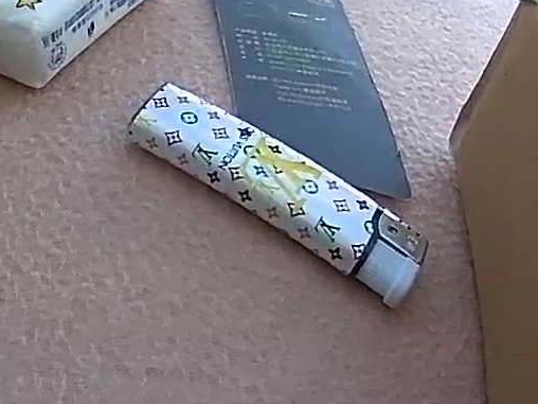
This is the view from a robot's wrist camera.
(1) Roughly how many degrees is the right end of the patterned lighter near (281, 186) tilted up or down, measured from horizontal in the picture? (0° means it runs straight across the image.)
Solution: 32° down
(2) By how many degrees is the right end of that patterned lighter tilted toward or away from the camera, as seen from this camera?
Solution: 7° toward
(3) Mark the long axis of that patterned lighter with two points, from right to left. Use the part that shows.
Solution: (416, 279) and (138, 107)
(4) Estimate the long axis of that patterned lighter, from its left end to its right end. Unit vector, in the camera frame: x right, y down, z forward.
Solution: x=0.86, y=0.50, z=-0.12
